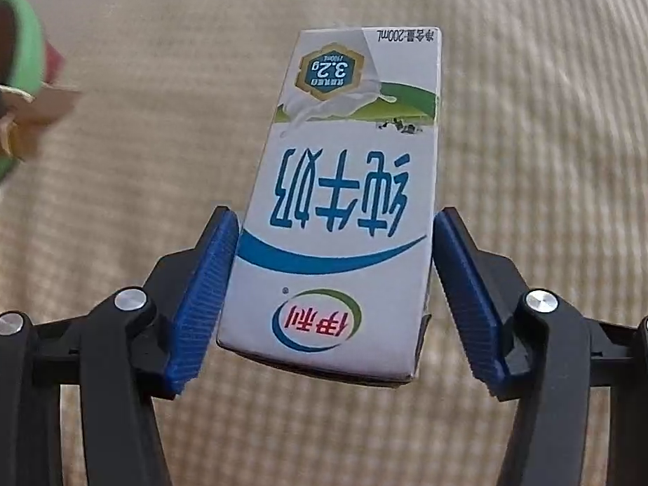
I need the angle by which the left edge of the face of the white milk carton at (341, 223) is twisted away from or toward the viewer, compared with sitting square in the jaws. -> 12 deg away from the viewer
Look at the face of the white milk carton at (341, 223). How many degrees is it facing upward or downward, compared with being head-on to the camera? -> 23 deg upward
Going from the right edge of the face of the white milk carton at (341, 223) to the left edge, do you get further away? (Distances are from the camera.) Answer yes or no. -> yes
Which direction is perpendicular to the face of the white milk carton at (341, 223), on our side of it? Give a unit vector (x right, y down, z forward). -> [-0.22, -0.35, -0.91]
